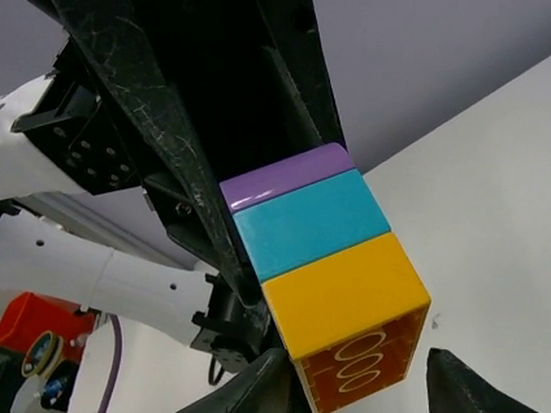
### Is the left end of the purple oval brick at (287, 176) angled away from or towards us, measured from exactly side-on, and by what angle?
6° towards

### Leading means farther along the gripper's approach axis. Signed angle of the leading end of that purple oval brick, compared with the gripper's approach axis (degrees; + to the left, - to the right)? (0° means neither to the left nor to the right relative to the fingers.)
-67

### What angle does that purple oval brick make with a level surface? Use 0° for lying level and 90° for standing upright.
28°

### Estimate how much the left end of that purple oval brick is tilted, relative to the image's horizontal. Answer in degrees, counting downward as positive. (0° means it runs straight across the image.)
20

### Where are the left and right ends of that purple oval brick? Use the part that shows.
(225, 199) and (349, 153)

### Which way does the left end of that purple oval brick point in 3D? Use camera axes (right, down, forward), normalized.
(-0.93, 0.36, -0.07)

